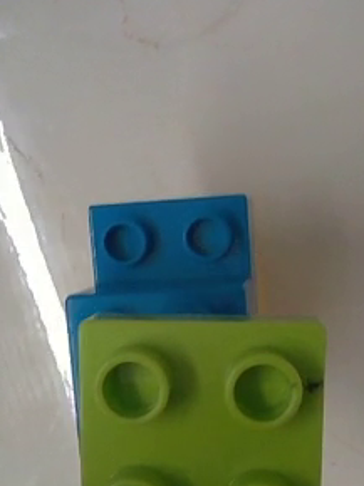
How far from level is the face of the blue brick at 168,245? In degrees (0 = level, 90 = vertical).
7 deg
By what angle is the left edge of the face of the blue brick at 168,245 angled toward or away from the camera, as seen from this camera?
Away by 5 deg
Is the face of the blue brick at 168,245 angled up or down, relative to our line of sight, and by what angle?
Down by 6 deg
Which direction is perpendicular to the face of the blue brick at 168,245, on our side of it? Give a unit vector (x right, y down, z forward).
(-0.06, 0.11, -0.99)
